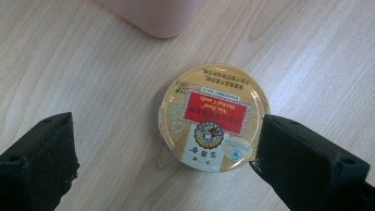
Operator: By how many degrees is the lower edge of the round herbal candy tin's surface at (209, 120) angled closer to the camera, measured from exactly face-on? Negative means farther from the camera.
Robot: 4
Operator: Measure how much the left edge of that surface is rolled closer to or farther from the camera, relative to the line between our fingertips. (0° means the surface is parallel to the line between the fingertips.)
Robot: farther by 5 degrees
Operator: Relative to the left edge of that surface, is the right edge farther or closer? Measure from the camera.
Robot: farther
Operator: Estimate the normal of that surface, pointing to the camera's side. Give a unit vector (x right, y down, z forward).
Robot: [0.09, -0.13, -0.99]
